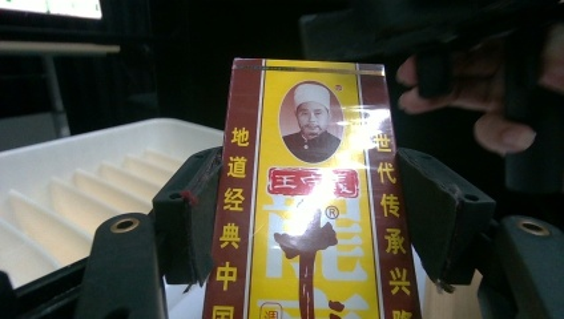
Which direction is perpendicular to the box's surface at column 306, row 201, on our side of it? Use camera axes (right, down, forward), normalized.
(0.04, -0.41, -0.91)

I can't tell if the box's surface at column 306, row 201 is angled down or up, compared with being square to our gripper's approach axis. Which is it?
up

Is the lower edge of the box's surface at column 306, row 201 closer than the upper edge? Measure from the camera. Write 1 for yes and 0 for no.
1

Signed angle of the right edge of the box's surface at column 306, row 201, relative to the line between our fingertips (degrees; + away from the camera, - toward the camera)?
2

